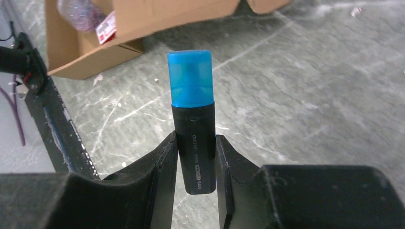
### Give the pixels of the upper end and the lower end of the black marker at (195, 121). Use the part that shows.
(192, 50) and (198, 194)

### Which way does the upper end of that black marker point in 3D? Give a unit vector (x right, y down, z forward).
x=-0.03, y=-0.93, z=-0.38

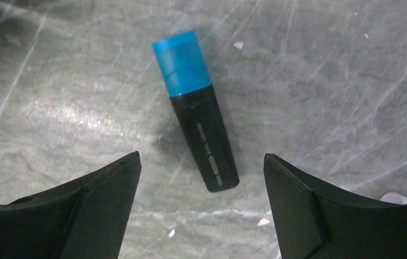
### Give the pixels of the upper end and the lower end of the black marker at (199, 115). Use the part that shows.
(173, 36) and (224, 190)

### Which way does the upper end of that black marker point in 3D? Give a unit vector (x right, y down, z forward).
x=-0.29, y=-0.89, z=-0.34

